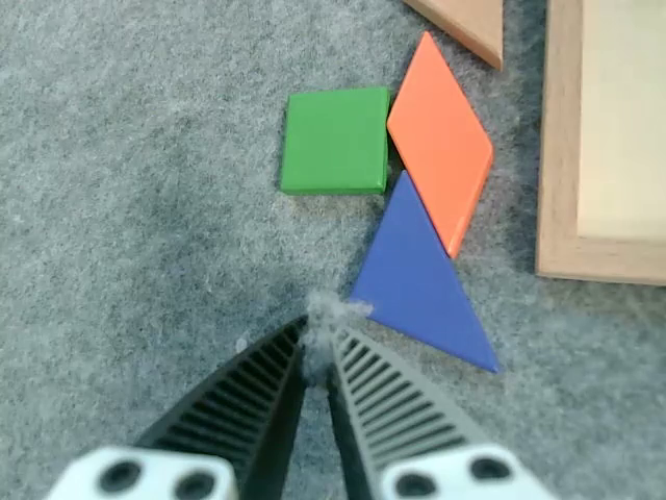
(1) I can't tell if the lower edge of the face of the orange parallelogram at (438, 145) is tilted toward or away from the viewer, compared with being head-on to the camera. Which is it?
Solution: toward the viewer
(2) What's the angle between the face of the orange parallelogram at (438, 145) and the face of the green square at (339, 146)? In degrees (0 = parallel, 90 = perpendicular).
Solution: 1°
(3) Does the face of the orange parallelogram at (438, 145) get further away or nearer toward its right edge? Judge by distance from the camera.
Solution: nearer
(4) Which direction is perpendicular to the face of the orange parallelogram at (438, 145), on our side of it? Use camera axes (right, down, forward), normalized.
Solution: [-0.33, -0.20, -0.92]
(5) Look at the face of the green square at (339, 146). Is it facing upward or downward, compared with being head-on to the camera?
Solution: upward
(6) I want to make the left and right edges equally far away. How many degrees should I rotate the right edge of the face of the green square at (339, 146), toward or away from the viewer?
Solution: turn it 21° away from the viewer
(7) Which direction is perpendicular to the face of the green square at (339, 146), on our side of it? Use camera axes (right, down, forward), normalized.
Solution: [-0.34, -0.19, -0.92]
